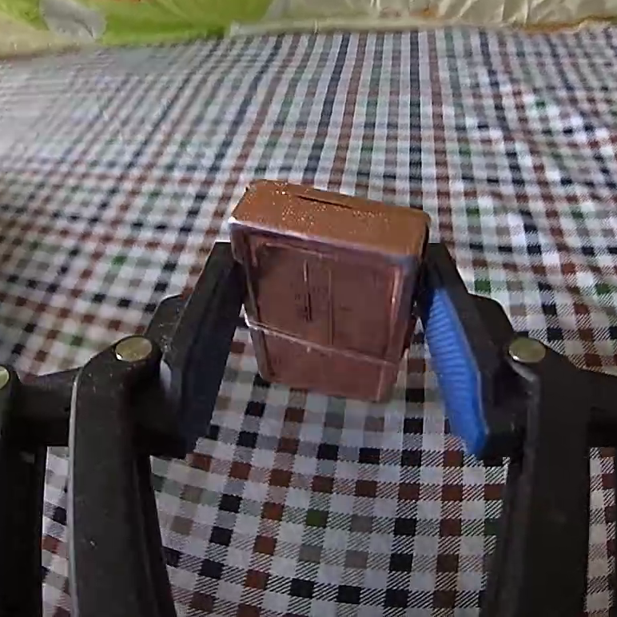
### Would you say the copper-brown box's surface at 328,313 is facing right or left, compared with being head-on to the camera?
Left

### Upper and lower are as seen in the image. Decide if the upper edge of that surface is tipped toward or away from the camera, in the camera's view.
Toward

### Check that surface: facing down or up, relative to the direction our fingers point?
Down

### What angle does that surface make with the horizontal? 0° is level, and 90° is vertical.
82 degrees

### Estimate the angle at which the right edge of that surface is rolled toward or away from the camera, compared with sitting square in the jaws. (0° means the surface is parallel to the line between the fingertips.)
12 degrees toward

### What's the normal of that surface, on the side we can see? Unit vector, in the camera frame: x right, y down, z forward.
x=-0.24, y=0.72, z=-0.65

